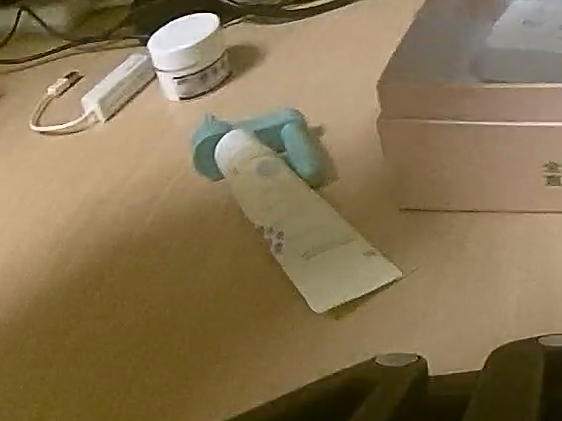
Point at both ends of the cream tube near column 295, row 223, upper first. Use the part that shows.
column 222, row 136 and column 373, row 306
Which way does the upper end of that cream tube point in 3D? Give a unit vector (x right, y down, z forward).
x=-0.47, y=-0.51, z=0.73
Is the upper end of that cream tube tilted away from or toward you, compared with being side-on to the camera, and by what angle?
46 degrees away
